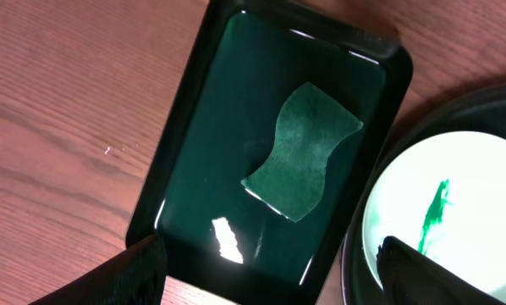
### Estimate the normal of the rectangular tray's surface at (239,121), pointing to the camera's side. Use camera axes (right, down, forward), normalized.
[-0.09, 0.06, -0.99]

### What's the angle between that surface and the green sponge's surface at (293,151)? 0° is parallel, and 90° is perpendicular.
5 degrees

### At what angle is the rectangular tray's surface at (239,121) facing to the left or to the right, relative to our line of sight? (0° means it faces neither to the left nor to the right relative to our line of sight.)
Left by 8 degrees

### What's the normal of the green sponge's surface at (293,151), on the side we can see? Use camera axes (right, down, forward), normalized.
[-0.16, 0.11, -0.98]

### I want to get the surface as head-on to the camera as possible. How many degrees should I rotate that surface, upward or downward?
Turn it up by 6 degrees

